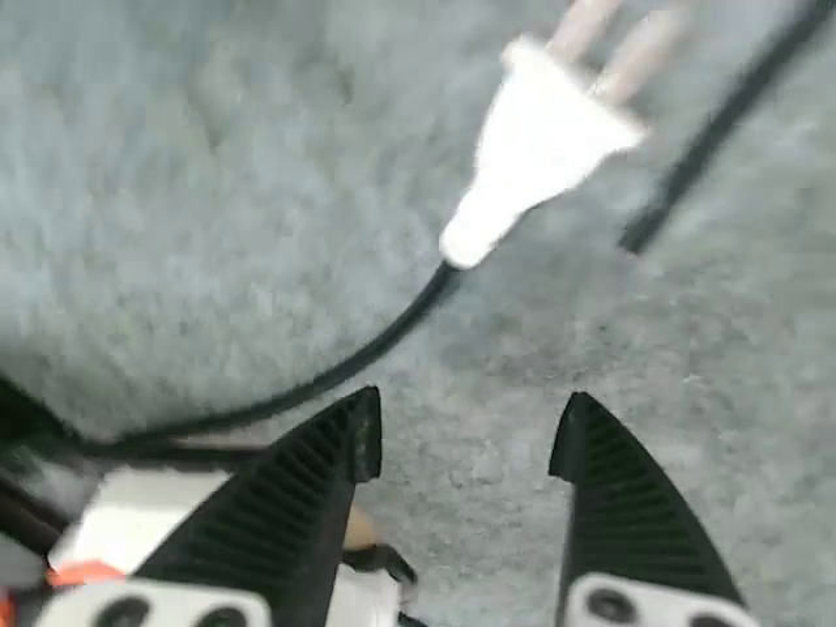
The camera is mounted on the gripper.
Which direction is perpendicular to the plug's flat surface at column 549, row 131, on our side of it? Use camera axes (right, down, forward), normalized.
[-0.06, 0.58, -0.81]
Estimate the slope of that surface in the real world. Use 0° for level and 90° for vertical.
0°
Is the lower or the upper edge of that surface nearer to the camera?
Upper
